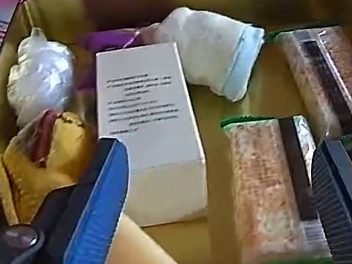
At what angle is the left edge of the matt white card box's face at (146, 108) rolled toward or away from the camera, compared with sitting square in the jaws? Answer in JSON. {"direction": "away", "degrees": 2}
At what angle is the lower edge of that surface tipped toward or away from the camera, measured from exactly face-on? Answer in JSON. {"direction": "toward", "degrees": 45}
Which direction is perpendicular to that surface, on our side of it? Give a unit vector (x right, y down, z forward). [-0.08, -0.67, -0.74]
